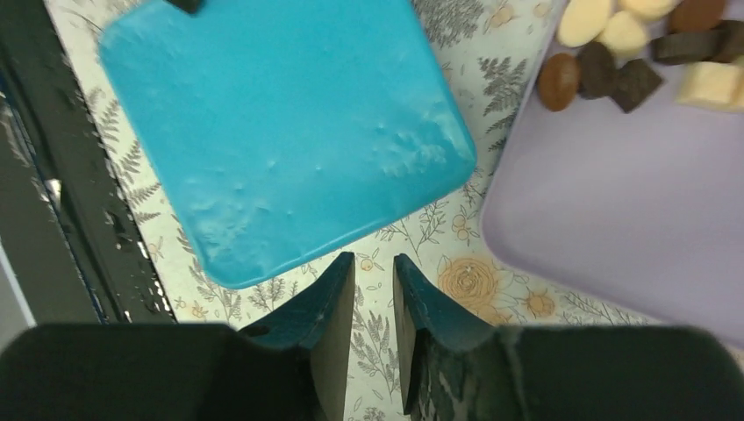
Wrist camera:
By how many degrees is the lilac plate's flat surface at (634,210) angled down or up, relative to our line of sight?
6 degrees down

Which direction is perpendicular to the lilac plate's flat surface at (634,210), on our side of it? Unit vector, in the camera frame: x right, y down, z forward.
(-0.11, 0.08, -0.99)

